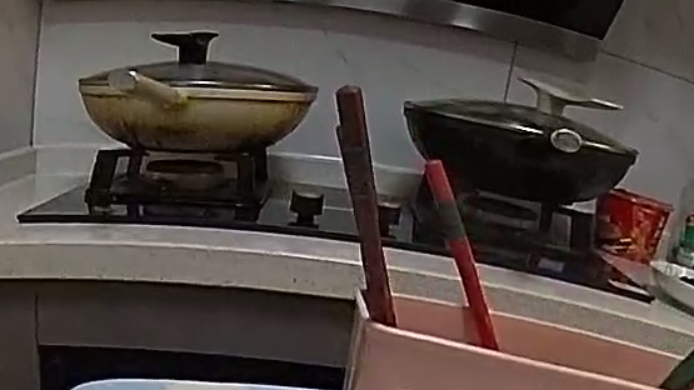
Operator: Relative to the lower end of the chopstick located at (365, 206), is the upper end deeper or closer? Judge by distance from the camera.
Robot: Closer
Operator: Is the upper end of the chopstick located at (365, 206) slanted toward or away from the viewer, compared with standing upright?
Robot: Toward
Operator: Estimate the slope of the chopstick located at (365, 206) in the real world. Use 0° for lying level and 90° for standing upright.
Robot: 66 deg
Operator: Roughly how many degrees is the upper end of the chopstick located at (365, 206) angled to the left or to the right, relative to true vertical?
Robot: Left by 17 deg
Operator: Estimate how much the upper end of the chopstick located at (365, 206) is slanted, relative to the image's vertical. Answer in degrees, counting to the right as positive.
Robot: -9
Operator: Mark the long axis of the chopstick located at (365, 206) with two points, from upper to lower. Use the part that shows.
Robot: (344, 86) and (383, 328)
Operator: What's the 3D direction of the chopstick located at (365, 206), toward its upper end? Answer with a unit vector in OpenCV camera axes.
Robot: (-0.15, -0.90, -0.41)
